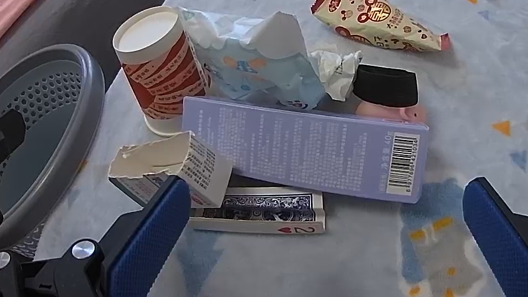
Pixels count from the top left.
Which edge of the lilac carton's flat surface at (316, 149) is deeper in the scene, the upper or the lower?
Lower.
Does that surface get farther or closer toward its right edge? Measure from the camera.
Closer.
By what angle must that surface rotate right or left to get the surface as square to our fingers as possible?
Turn it right by 11°.
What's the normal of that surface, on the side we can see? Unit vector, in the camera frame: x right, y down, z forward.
[-0.37, 0.17, -0.91]
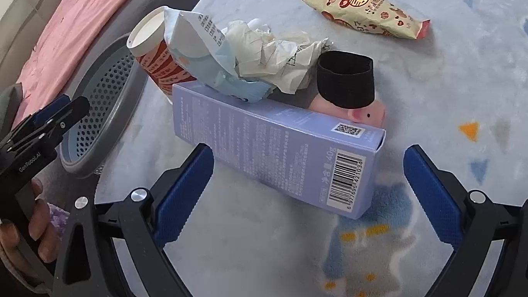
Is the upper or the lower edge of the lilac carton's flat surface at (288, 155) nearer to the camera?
Upper.
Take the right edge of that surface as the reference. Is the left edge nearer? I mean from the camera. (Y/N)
N
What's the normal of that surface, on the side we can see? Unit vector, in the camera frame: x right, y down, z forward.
[-0.59, 0.35, -0.73]
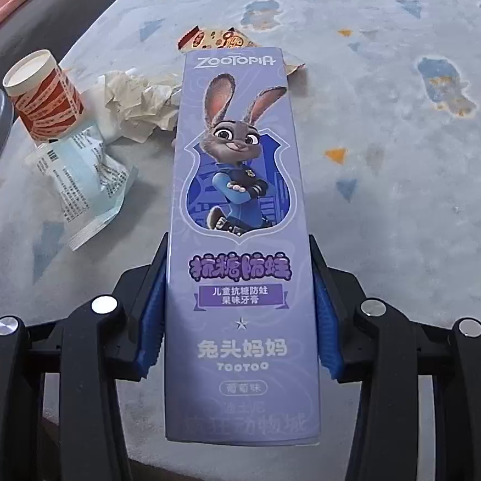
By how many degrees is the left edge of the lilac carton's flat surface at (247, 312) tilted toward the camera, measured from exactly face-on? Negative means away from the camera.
0
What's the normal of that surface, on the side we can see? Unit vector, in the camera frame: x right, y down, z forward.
[-0.02, -0.33, -0.94]
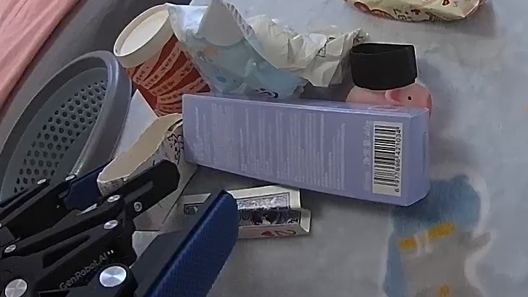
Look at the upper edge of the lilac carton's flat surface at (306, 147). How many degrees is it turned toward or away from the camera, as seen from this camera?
Toward by 12°.
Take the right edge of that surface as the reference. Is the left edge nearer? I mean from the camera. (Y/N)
N
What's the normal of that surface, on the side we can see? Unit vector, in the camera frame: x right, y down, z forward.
[-0.61, 0.18, -0.77]
